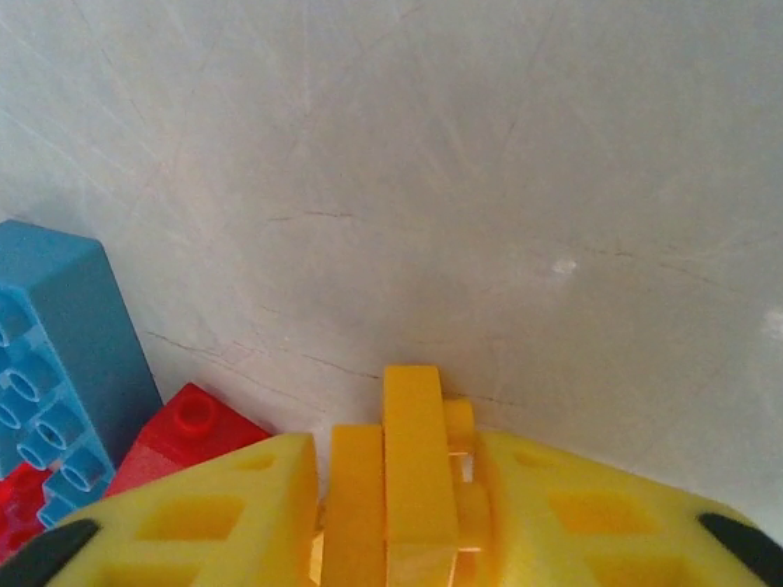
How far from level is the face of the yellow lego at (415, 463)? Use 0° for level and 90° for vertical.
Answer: 87 degrees
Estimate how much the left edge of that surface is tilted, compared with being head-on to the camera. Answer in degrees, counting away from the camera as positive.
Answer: 2
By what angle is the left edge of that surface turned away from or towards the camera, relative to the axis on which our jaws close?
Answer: Away by 3 degrees
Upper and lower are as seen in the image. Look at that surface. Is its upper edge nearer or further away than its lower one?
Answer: Further away
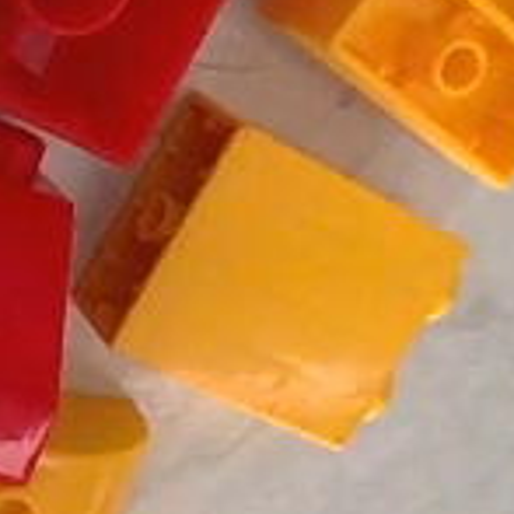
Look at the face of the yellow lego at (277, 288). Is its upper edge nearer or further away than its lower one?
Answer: Nearer
